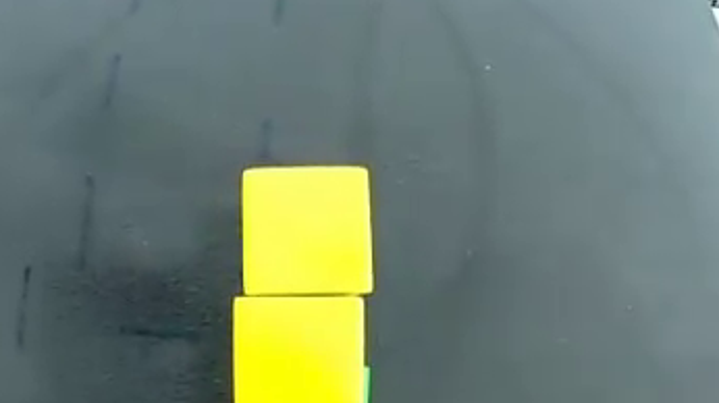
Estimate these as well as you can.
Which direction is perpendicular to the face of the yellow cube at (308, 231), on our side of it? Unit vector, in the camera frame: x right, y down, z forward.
x=0.12, y=-0.24, z=-0.96
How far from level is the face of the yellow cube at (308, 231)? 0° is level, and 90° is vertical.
1°
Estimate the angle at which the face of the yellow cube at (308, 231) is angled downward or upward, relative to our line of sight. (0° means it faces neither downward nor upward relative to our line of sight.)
upward by 10°
